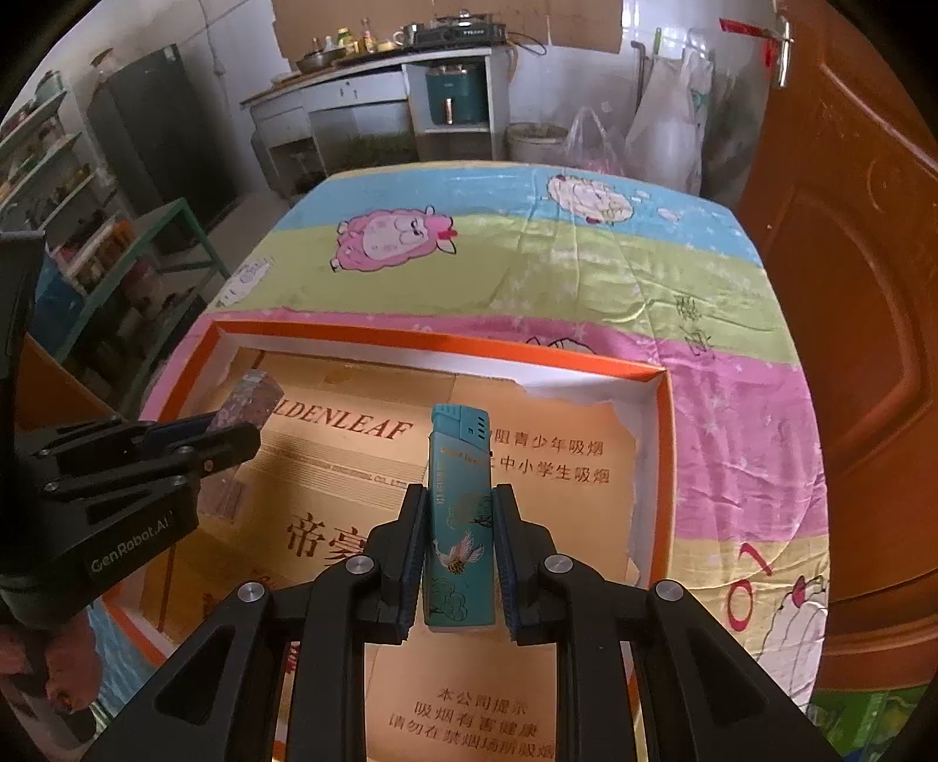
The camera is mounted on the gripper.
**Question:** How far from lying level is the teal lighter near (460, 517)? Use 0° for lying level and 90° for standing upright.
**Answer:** 2 degrees.

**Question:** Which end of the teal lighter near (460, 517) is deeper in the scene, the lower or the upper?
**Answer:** Upper.

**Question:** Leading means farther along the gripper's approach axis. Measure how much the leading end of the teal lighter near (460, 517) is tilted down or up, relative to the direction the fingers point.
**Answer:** 42 degrees up.

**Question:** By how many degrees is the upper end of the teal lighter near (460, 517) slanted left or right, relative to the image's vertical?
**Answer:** 1 degree left.

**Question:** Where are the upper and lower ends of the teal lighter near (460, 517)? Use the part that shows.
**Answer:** (458, 404) and (462, 628)

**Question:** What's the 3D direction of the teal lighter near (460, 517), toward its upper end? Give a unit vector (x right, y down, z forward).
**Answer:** (-0.03, -0.80, 0.60)

